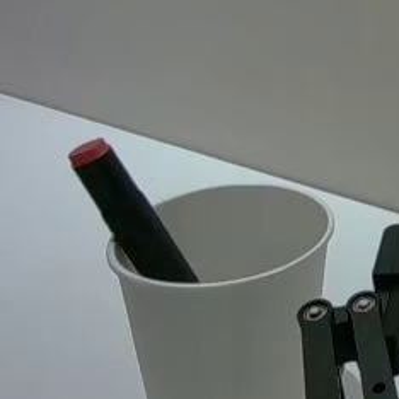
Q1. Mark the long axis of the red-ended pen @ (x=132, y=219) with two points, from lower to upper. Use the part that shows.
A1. (x=180, y=292) and (x=84, y=144)

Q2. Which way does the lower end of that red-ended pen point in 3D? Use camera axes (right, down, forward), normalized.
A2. (0.49, 0.83, 0.27)

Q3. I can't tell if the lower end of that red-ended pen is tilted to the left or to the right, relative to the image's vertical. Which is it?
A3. To the right.

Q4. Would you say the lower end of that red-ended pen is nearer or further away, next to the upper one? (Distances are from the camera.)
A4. Further away.

